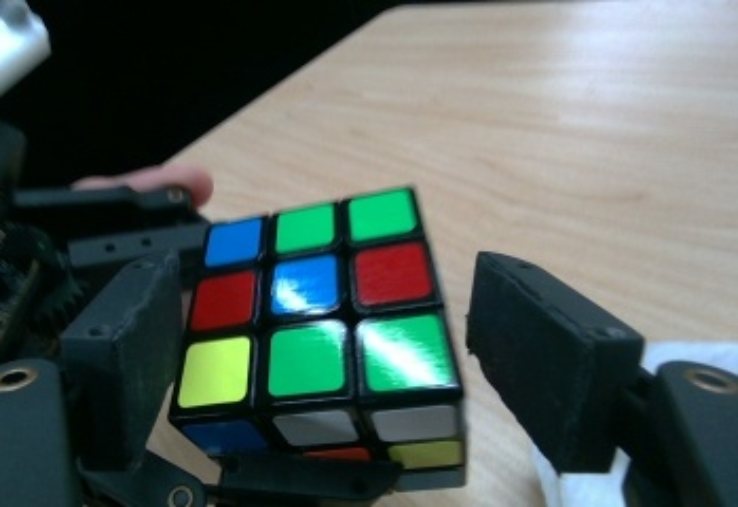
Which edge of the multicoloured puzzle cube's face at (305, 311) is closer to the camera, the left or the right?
right

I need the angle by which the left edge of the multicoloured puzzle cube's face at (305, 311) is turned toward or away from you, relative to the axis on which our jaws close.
away by 14 degrees

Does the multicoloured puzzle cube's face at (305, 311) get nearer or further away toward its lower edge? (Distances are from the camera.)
nearer

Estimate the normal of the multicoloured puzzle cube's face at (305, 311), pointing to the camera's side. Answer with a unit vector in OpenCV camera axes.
(-0.11, -0.72, -0.69)

